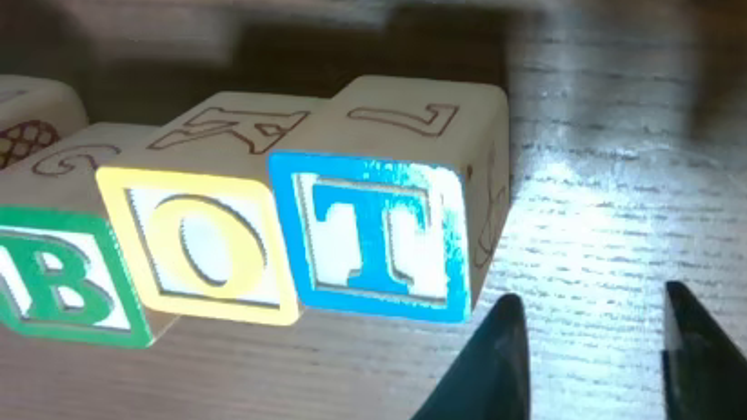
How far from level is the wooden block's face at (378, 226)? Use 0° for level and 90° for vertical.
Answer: 2 degrees
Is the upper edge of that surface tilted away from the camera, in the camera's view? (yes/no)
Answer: no
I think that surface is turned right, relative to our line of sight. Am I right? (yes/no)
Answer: no
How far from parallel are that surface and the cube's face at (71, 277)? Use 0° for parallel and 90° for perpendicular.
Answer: 1 degree
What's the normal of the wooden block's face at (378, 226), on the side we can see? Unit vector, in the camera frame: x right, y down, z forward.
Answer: [-0.37, 0.52, -0.77]
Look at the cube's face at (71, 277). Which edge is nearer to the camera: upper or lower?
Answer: upper
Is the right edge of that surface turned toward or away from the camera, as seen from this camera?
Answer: toward
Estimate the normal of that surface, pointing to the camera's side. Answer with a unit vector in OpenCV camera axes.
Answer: [-0.37, 0.54, -0.75]
